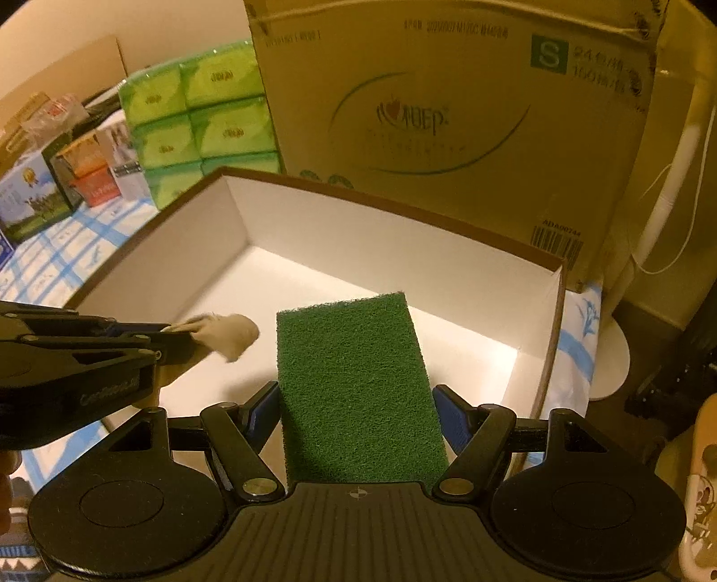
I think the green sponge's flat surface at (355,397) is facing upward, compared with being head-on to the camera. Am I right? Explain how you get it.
Normal (right, down, forward): [-0.02, -0.57, -0.82]
Result: yes
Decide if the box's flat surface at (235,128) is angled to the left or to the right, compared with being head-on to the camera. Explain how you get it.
Normal (right, down, forward): [-0.18, 0.68, -0.71]
Result: left
